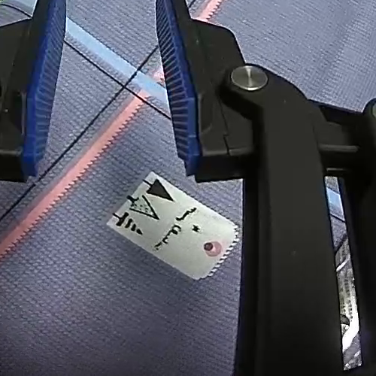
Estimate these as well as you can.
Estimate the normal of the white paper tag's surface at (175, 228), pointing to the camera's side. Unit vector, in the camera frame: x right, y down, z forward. (0.23, -0.12, -0.97)
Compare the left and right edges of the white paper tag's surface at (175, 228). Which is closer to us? Left.
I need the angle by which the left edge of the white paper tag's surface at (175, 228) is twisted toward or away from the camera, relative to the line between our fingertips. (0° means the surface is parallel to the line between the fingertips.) Toward by 4 degrees.
